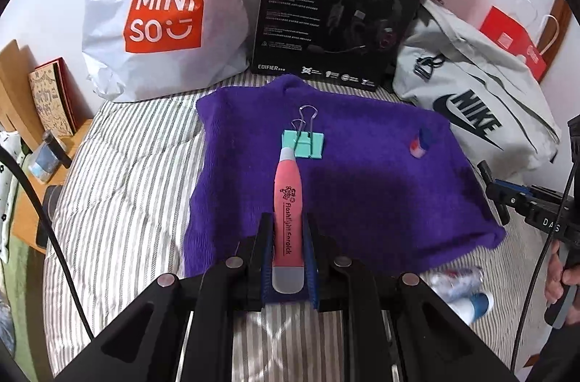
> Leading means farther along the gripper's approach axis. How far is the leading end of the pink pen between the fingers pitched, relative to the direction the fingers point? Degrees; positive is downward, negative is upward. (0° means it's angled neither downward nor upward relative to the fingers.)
-43
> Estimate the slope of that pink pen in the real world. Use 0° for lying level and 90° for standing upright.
2°.
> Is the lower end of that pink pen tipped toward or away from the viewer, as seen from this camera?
Toward the viewer.
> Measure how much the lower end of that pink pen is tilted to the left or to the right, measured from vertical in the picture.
0°.
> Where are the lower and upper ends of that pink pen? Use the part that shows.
(287, 294) and (287, 137)
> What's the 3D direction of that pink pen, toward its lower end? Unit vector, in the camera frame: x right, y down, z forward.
x=0.01, y=0.91, z=-0.41
